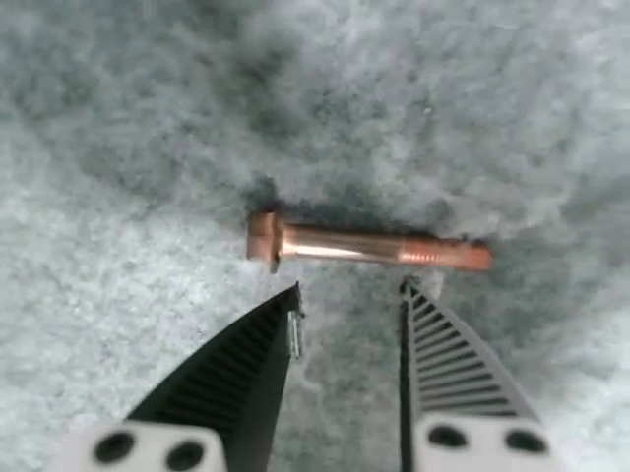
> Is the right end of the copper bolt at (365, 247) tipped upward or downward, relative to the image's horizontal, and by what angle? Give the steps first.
Ends: right (492, 256); left (246, 238)
Result: 4 degrees down
